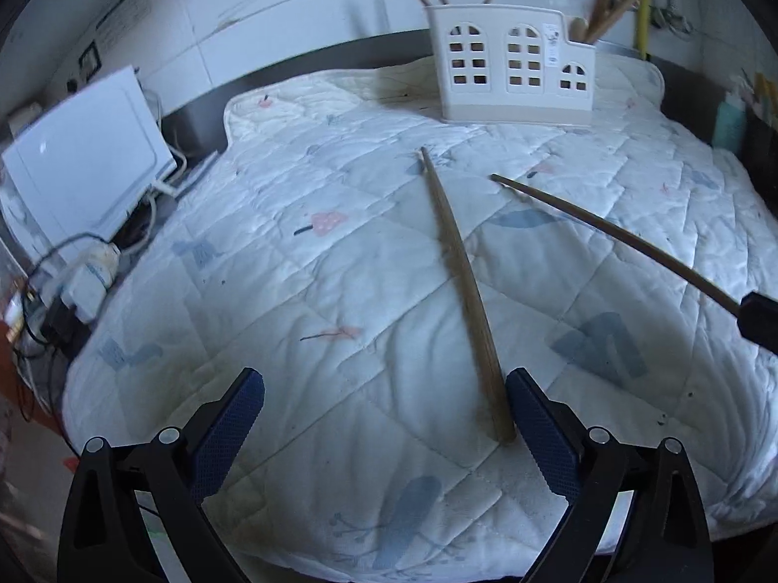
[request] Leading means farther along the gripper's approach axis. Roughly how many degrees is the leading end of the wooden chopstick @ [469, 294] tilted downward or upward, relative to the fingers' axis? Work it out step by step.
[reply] Ends: upper [421, 148]; lower [504, 443]
Axis, lower to upper (right, down, forward): [-0.06, -0.76, 0.64]
Fingers: [-0.02, -0.28, 0.96]
Result: 33° up
